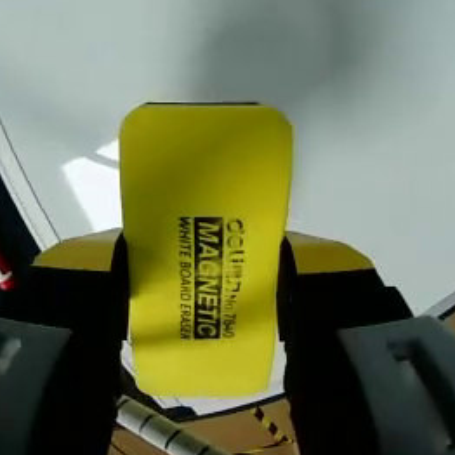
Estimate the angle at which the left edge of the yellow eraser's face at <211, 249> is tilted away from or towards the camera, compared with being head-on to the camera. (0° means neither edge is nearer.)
0 degrees
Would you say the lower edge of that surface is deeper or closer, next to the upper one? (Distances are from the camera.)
deeper
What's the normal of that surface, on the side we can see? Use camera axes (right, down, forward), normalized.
(0.05, 0.31, -0.95)
